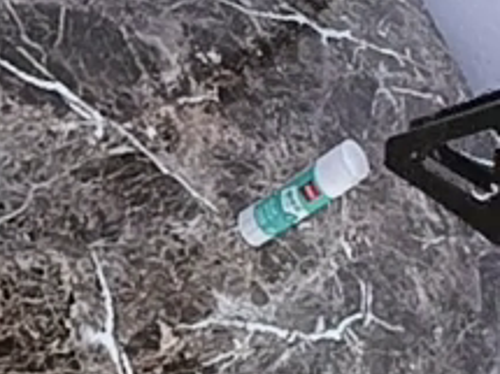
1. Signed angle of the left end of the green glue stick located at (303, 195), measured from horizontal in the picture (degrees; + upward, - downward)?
-35
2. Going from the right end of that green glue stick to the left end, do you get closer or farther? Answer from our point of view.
farther
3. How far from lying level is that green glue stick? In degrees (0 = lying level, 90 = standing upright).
88°
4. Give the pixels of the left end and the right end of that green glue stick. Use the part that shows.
(242, 236) and (363, 152)
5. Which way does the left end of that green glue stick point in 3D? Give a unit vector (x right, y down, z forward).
x=-0.69, y=0.46, z=0.56
